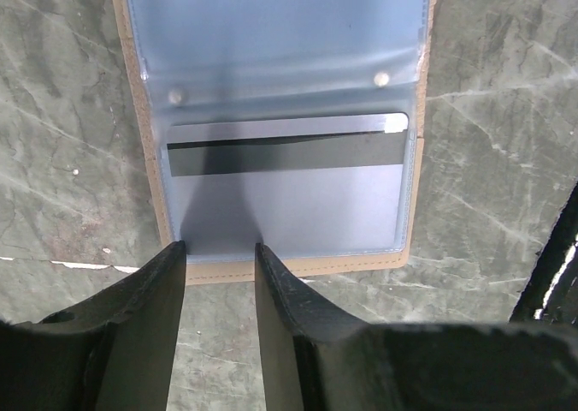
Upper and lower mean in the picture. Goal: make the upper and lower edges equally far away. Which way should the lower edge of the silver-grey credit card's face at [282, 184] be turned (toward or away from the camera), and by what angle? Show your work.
Normal (right, down, forward): [0.12, 0.41, -0.91]
Result: Turn it 21 deg toward the camera.
